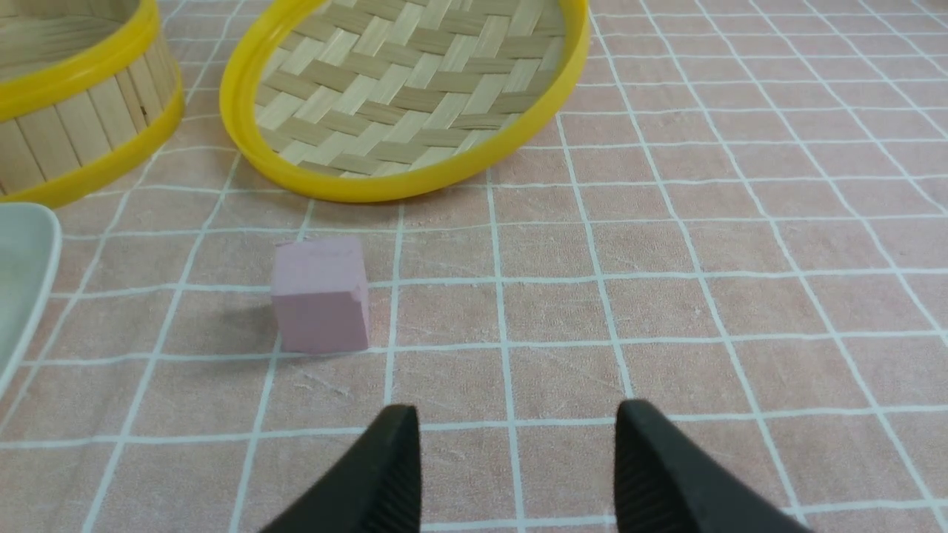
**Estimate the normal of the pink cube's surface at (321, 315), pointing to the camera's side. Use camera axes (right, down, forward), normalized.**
x=0.08, y=0.65, z=-0.76

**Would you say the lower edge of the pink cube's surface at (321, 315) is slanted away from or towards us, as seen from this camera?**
away from us

